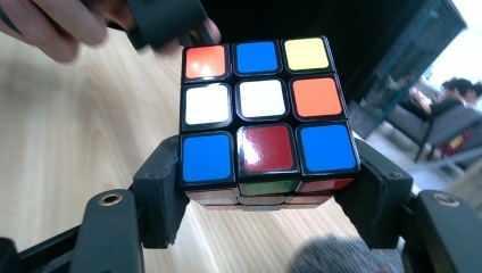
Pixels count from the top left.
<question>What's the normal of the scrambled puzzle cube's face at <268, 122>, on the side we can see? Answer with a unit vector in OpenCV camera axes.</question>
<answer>(-0.06, -0.39, -0.92)</answer>
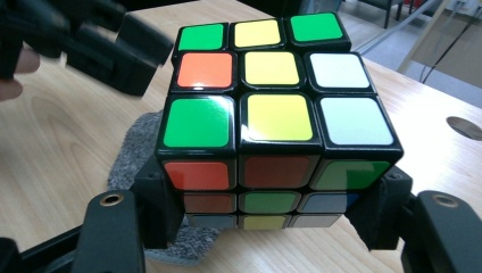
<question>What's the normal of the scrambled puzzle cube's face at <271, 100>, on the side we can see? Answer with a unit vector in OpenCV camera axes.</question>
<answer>(0.00, -0.52, -0.86)</answer>
